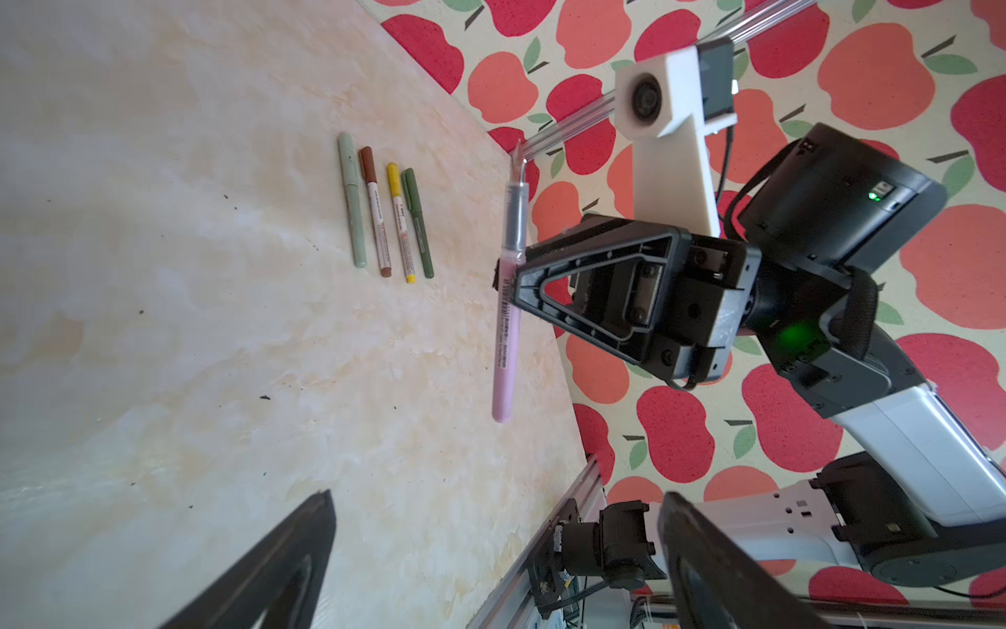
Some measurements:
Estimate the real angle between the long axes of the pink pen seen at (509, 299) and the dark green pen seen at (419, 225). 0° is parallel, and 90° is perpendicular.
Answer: 29°.
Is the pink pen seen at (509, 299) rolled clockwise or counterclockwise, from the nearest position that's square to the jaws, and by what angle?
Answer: 3° clockwise.
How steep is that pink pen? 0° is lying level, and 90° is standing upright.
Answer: 27°.
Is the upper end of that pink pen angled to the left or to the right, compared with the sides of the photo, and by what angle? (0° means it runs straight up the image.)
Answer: 3° to the right.
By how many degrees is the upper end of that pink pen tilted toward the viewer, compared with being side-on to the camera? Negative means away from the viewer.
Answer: 18
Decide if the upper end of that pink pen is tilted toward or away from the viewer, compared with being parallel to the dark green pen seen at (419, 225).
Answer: Toward the viewer.
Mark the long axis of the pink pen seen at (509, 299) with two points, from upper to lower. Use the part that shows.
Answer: (516, 174) and (501, 422)
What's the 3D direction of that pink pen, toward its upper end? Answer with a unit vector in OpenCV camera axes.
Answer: (0.06, -0.95, -0.31)
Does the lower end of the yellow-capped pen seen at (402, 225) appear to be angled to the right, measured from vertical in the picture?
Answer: Yes.
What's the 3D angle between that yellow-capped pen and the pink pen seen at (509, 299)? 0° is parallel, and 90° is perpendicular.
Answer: 32°.
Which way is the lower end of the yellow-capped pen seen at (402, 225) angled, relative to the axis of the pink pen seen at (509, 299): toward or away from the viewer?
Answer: Toward the viewer.
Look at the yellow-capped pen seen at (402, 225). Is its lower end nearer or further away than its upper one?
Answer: Nearer.
